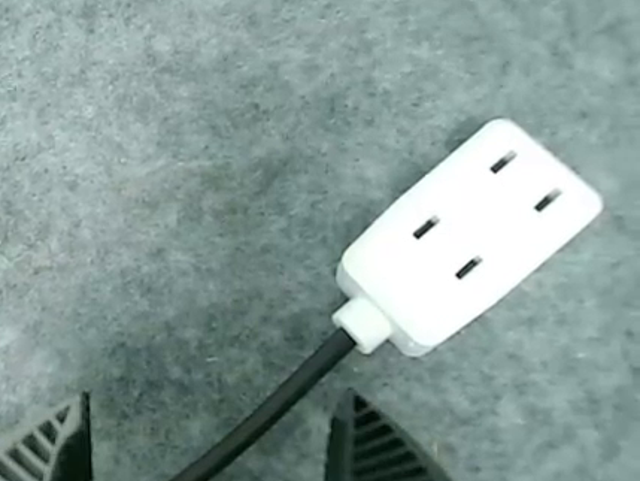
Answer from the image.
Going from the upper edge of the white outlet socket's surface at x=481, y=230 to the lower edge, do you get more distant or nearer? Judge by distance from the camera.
nearer

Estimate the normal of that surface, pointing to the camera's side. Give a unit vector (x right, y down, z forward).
x=0.02, y=-0.31, z=-0.95

